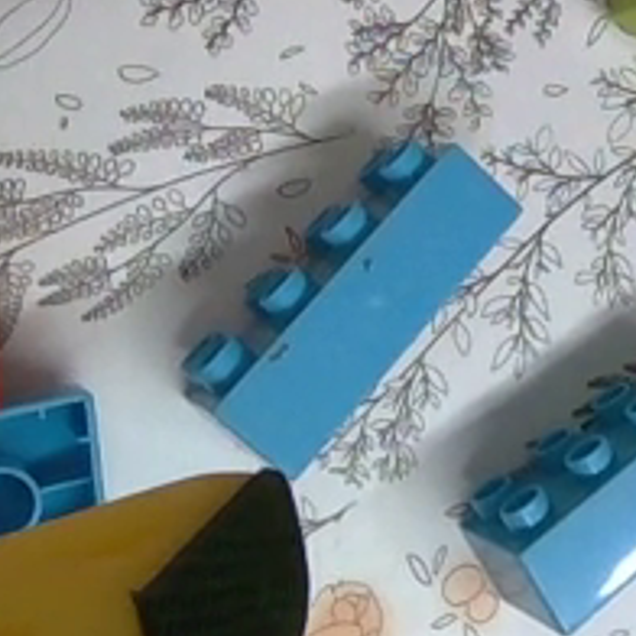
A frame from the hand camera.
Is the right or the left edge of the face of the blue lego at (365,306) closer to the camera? left
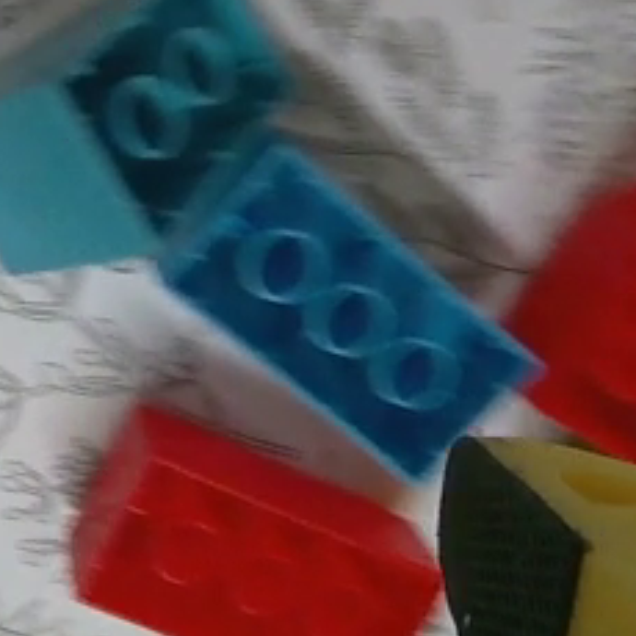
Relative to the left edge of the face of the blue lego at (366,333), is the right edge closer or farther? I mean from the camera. farther
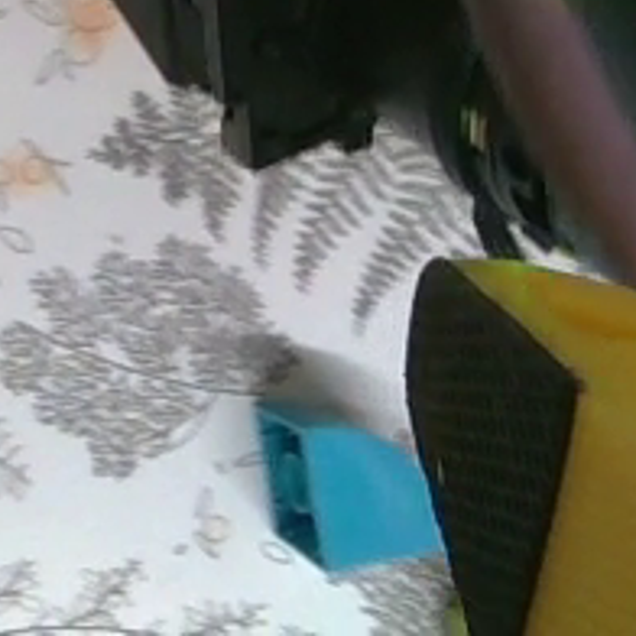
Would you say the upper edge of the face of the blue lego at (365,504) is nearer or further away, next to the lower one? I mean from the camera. nearer
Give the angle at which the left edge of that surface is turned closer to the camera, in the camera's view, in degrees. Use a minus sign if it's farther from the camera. 25
